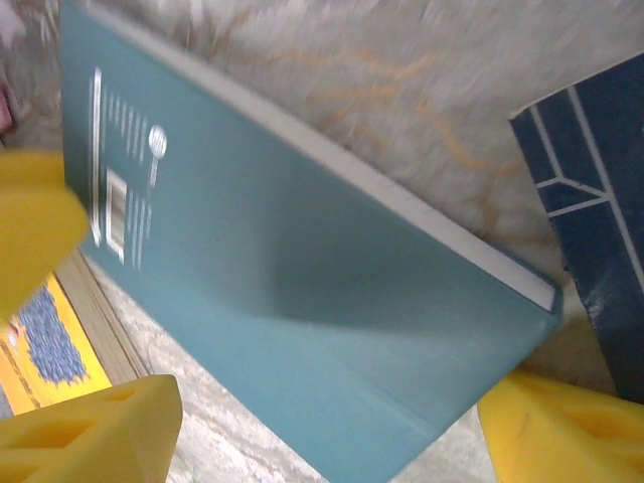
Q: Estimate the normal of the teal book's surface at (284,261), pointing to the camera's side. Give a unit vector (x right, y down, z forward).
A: (-0.52, 0.33, -0.79)
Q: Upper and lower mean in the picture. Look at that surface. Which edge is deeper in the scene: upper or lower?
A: lower
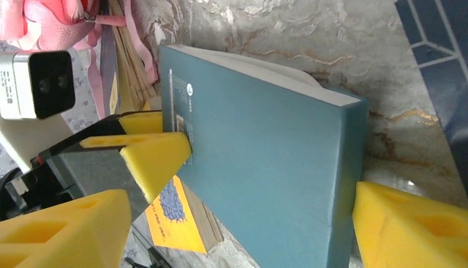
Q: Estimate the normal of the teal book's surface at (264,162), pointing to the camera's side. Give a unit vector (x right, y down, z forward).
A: (-0.83, 0.23, -0.51)
